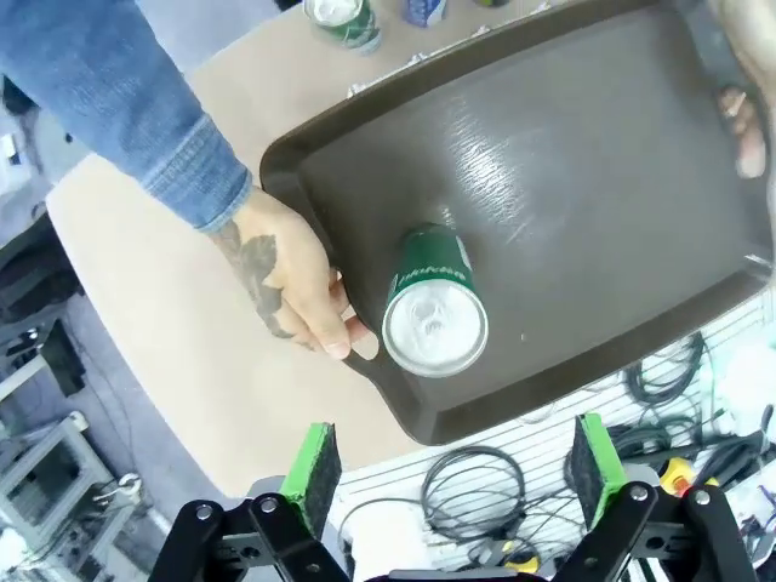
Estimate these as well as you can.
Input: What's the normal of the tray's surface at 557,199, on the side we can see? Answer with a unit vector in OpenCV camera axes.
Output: x=-0.08, y=0.35, z=-0.93
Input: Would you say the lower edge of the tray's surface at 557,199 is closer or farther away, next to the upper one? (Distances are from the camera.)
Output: Farther away.
